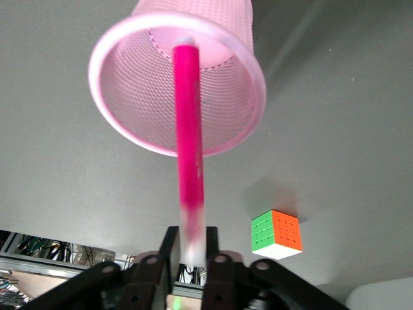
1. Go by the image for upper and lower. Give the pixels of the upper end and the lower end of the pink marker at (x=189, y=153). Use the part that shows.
(x=187, y=37) and (x=192, y=266)
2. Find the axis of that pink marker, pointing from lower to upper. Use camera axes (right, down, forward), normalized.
x=0.00, y=-0.97, z=-0.24
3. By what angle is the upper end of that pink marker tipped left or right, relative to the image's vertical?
1 degree left
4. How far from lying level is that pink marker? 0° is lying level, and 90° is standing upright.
38 degrees
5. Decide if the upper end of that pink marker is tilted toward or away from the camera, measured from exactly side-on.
toward the camera
